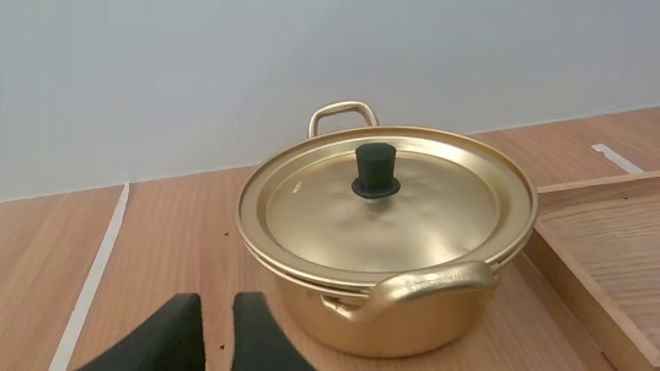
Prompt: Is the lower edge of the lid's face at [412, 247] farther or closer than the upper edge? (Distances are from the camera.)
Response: Closer

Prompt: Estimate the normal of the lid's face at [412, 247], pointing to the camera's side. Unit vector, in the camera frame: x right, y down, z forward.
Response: x=-0.10, y=-0.86, z=-0.50

